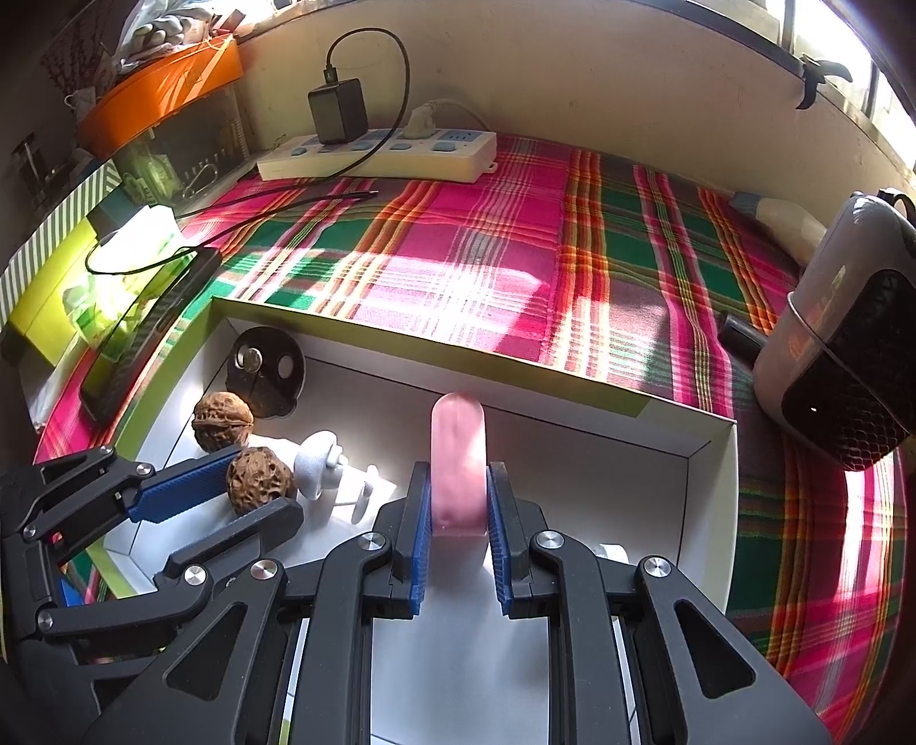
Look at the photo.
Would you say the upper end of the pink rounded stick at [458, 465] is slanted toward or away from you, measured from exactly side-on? away
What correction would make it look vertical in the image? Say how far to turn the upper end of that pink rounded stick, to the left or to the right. turn it right by 3°
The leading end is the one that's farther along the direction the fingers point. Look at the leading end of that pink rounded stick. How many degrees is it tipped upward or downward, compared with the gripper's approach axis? up by 47°
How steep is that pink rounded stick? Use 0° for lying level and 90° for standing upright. 4°
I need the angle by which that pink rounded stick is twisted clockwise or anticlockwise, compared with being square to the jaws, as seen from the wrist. anticlockwise by 3°
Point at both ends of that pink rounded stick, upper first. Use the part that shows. [454, 393] and [461, 536]
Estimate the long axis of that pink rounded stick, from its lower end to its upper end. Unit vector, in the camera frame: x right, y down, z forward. (-0.05, -0.86, 0.50)
